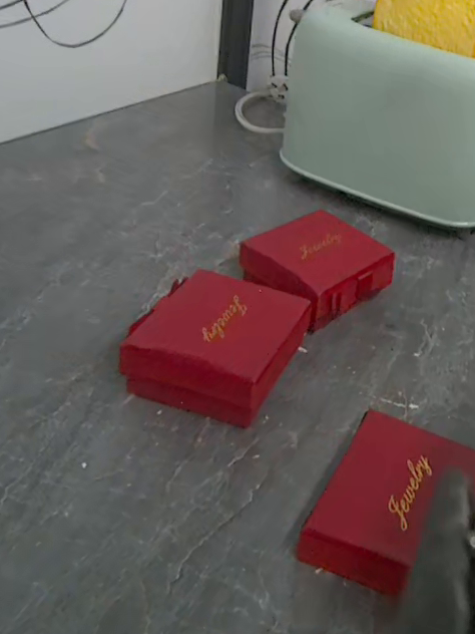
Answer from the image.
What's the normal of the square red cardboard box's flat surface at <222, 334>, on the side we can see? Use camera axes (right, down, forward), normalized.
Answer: [0.05, -0.80, -0.59]
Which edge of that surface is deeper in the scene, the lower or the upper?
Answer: upper
